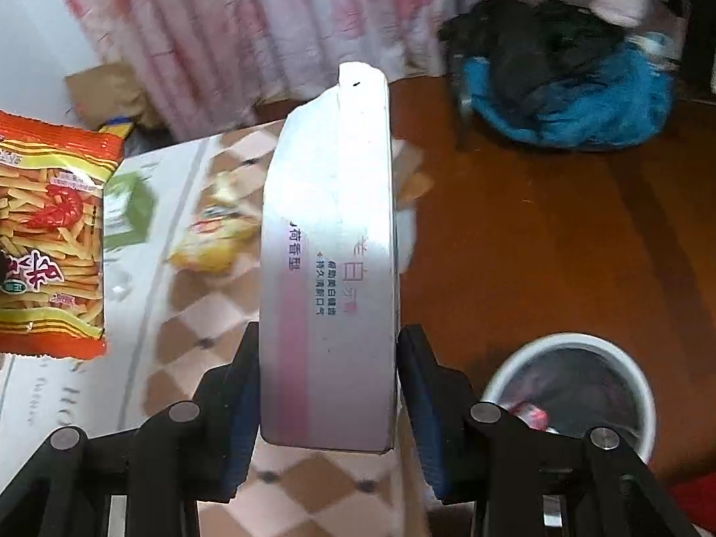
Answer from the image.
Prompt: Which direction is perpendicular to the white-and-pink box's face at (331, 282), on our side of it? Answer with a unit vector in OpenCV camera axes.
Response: [-0.11, -0.07, -0.99]

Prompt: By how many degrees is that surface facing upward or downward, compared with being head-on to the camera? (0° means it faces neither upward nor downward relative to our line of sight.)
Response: 2° up

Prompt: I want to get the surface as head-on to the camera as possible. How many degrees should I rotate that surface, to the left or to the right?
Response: turn it 10° right

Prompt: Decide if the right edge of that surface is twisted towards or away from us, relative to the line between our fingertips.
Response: towards

